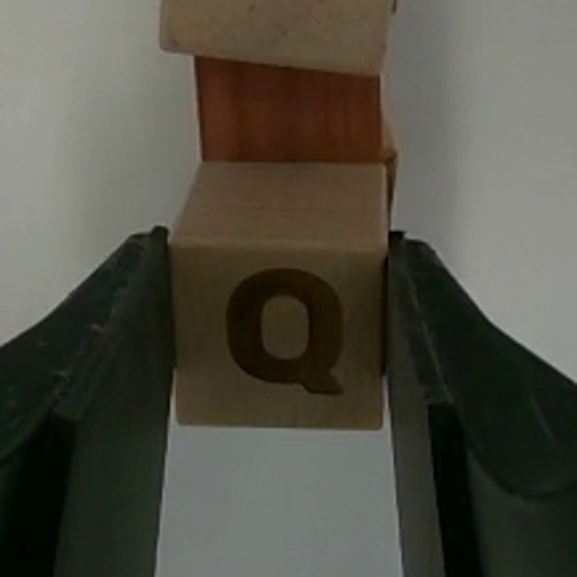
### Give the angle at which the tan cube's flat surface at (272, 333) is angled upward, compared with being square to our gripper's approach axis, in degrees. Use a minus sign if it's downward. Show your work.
Normal (right, down, forward): [-0.06, 0.42, -0.91]
Fingers: [0.01, -0.85, 0.52]
Result: 34

